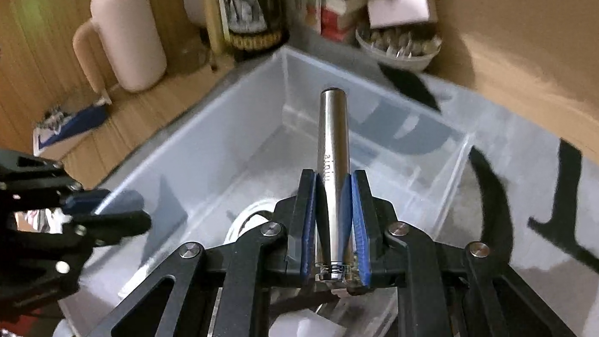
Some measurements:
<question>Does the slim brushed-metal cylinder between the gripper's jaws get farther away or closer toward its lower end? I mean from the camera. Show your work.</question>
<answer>Ends: lower (336, 280); upper (331, 88)
Axis, upper to lower (right, down, forward): x=-0.04, y=0.91, z=-0.41
Result: Closer.</answer>
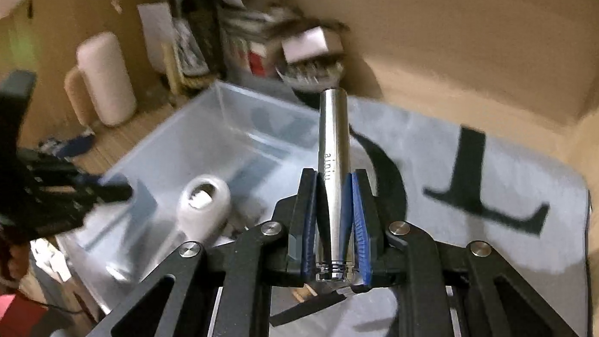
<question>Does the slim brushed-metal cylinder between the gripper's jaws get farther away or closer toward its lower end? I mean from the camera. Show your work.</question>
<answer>Ends: lower (335, 280); upper (333, 88)
Axis, upper to lower (right, down, forward): x=-0.07, y=0.84, z=-0.54
Result: Closer.</answer>
